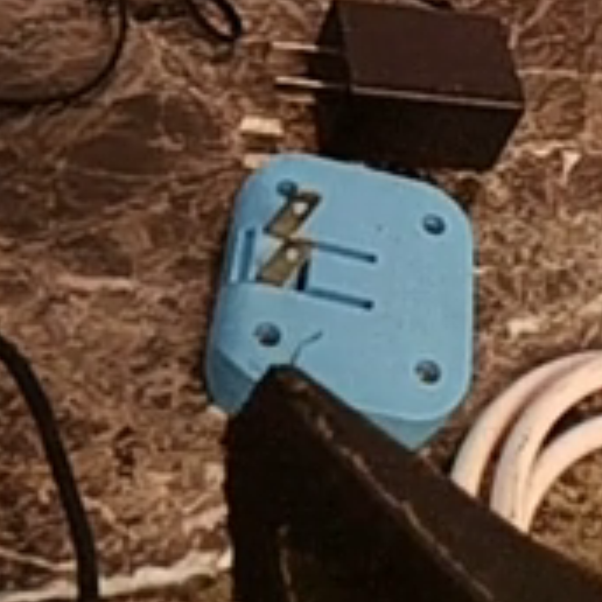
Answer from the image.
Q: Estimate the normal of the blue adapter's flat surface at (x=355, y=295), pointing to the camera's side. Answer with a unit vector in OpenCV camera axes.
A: [0.31, -0.55, -0.77]
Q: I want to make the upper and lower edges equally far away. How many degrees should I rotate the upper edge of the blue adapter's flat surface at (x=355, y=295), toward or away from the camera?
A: Turn it toward the camera by 36°
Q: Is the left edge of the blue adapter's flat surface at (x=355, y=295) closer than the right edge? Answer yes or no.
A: Yes
